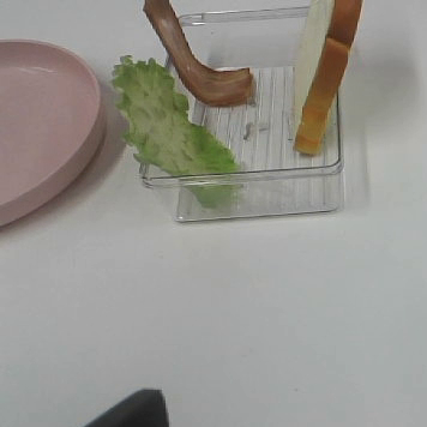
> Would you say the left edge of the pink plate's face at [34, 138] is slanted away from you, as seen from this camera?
Yes
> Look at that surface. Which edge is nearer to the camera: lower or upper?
Lower
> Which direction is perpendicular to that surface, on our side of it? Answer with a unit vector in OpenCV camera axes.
x=-0.27, y=-0.63, z=-0.73
